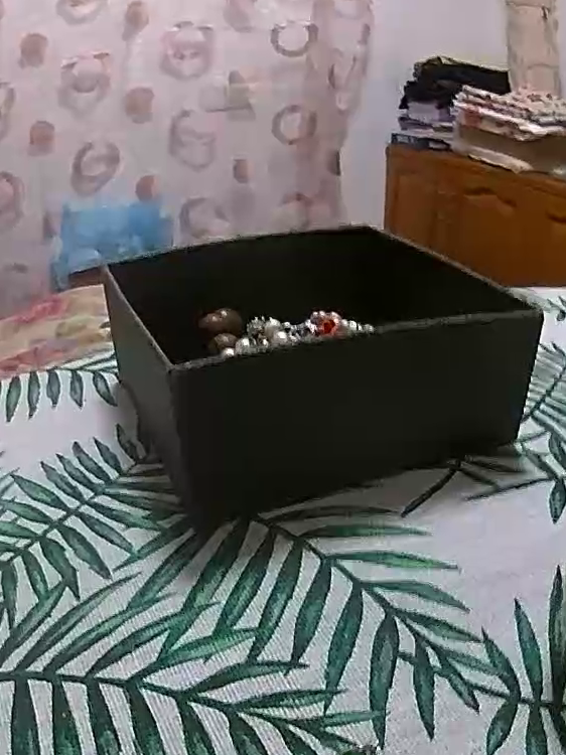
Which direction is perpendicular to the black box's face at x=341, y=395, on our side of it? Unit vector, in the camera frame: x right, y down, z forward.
[0.39, 0.42, -0.82]
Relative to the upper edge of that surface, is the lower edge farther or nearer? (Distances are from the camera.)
Farther.
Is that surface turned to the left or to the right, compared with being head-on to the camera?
Right.
